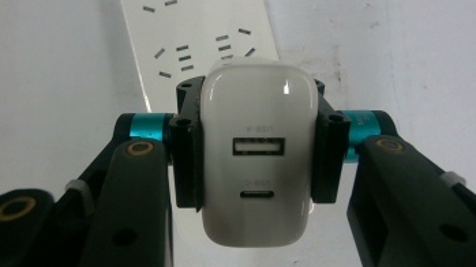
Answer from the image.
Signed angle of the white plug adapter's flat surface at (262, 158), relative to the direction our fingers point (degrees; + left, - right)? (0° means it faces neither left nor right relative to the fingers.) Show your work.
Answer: Normal (right, down, forward): (0.03, 0.27, -0.96)
Fingers: (-0.05, -0.36, 0.93)
Result: 2
